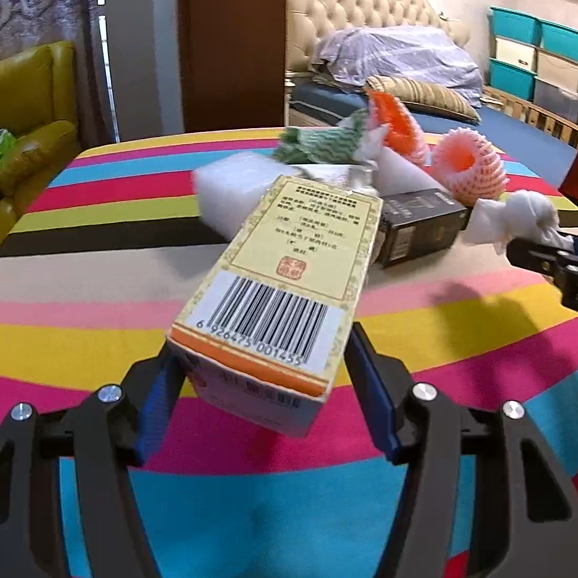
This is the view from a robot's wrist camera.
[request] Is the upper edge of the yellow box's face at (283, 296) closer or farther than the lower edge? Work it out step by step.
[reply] Normal (right, down, forward): (0.03, -0.64, -0.77)
Result: farther
